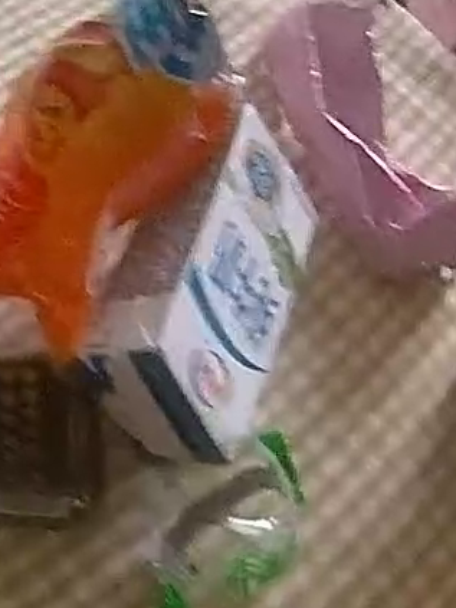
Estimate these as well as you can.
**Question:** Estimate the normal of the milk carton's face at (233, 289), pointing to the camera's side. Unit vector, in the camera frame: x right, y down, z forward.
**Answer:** x=0.81, y=-0.13, z=-0.57

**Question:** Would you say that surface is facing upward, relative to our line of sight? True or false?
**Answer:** true

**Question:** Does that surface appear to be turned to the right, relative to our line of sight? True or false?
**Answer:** true

